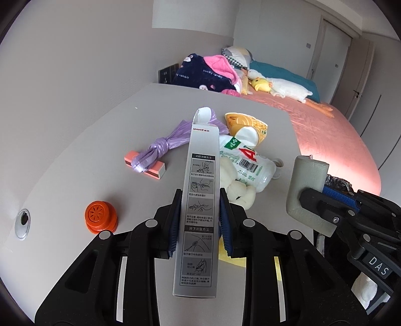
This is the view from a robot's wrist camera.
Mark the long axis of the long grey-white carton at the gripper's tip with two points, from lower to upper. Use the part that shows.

193,297 and 206,107

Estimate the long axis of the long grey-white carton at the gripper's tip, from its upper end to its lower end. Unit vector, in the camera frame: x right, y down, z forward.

[-0.06, 0.83, -0.55]

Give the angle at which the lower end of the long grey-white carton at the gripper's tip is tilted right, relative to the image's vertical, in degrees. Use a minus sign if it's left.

-4

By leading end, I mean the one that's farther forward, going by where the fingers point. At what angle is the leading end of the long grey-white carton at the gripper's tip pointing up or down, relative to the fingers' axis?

40 deg up

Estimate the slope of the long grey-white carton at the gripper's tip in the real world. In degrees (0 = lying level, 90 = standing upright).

9 deg

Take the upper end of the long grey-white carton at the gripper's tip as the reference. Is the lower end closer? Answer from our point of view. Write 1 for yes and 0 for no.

1

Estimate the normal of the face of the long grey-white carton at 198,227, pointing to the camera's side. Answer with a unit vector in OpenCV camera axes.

[0.08, -0.54, -0.84]

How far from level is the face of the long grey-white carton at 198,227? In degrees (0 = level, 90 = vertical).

9 deg

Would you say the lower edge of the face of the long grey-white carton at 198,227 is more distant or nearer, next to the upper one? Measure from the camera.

nearer

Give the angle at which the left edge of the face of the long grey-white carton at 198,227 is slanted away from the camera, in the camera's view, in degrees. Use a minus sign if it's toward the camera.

-4

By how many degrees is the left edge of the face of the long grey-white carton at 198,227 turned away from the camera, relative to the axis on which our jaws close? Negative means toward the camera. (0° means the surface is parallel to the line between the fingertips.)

-4

